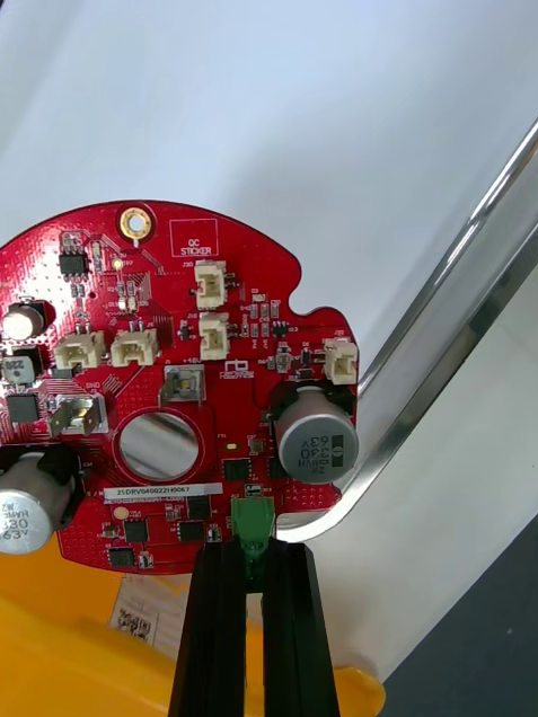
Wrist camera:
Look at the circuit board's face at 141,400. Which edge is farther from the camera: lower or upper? The lower edge.
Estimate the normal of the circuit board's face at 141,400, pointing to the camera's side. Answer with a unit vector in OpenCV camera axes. (0.10, 0.30, -0.95)
